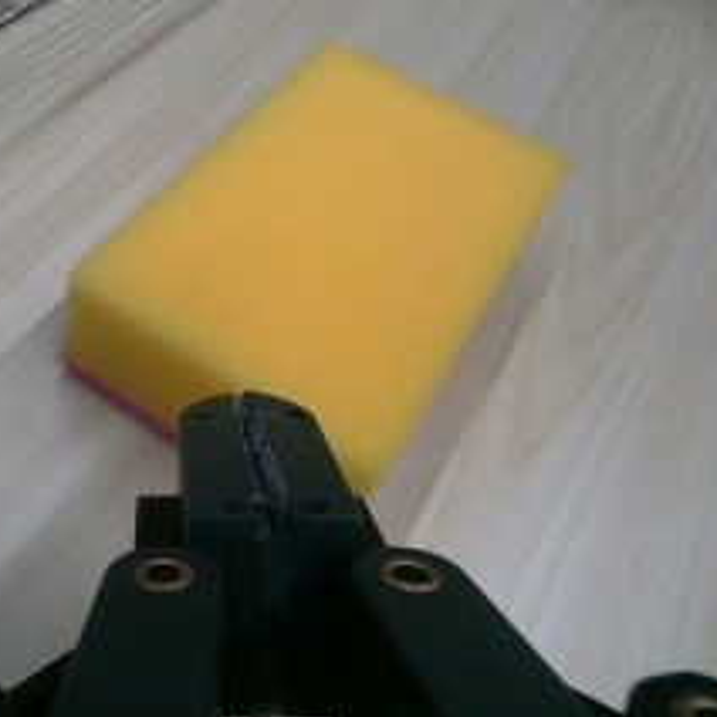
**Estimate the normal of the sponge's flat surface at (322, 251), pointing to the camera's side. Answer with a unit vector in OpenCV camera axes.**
(0.35, -0.53, -0.77)

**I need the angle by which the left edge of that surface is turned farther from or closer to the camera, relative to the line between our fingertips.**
Closer by 9 degrees.

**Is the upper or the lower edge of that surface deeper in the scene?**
Upper.

